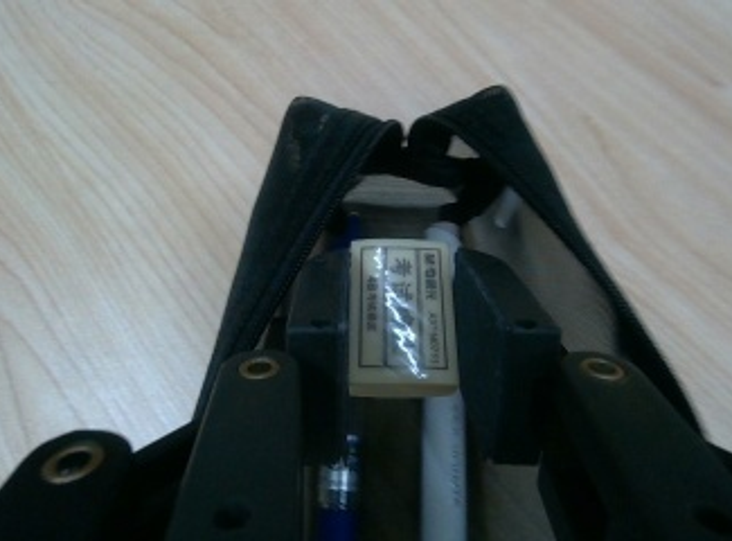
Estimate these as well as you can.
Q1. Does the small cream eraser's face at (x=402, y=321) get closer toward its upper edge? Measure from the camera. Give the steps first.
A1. Normal (right, down, forward): (0.02, -0.46, -0.89)
Result: No

